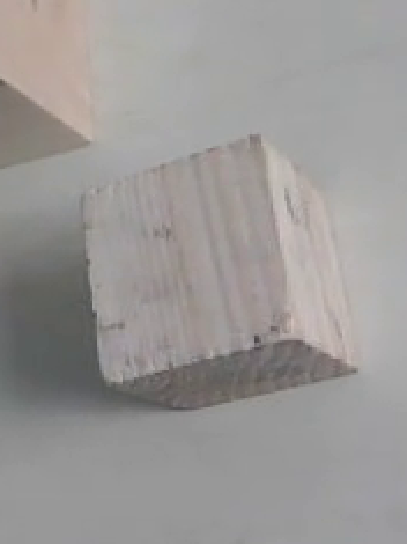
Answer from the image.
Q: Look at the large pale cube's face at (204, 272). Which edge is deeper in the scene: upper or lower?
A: the upper edge
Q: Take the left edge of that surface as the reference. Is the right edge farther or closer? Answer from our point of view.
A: closer
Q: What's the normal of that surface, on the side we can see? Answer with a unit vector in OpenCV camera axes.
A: (-0.37, -0.25, -0.89)
